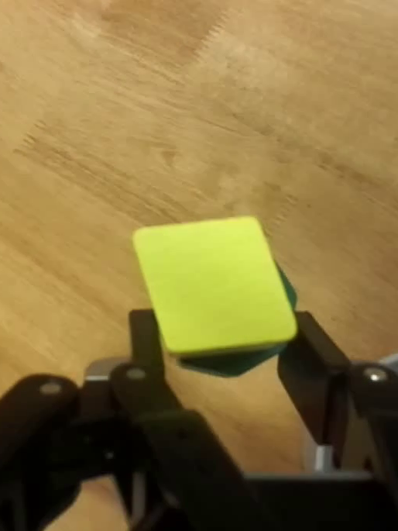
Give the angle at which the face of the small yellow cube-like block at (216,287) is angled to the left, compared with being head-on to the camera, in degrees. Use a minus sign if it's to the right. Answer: -6
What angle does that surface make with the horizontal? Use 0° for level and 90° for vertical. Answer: 17°
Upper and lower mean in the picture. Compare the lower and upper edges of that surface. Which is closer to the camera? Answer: The lower edge
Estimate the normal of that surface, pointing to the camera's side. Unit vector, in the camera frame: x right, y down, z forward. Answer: (0.07, -0.45, -0.89)
